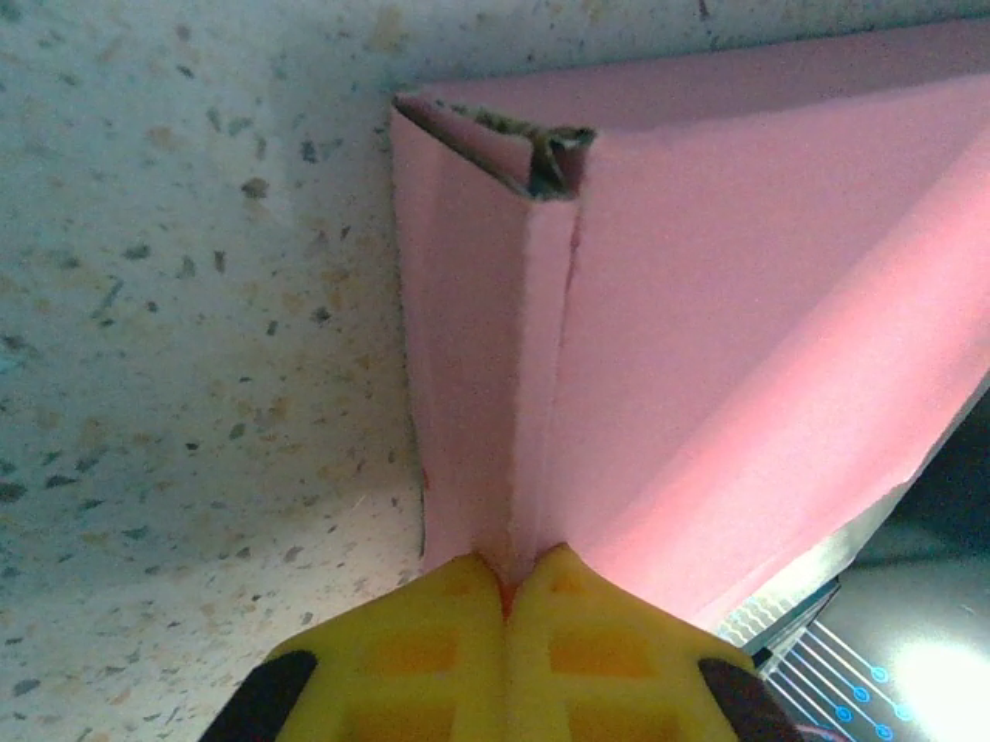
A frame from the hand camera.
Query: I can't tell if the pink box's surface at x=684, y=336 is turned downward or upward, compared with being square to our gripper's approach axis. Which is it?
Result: Downward
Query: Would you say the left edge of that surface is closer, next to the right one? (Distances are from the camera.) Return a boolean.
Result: True
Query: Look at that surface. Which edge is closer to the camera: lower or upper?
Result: The upper edge
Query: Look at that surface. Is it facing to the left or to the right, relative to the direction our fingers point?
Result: To the right
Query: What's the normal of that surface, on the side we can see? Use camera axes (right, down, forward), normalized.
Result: [0.53, 0.56, -0.63]
